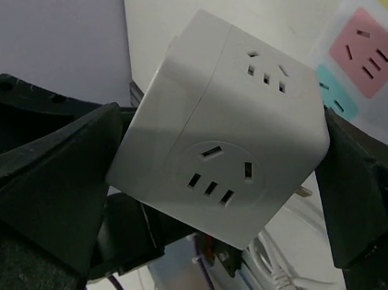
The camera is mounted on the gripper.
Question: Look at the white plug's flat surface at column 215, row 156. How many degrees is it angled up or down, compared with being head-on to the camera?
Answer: down by 37 deg

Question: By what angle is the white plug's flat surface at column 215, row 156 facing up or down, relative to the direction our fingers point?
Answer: up by 28 deg

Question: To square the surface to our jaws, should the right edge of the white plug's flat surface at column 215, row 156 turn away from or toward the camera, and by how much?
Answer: turn it away from the camera by 4 deg

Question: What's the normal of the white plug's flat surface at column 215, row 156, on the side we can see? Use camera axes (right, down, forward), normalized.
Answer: (-0.16, 0.57, -0.81)

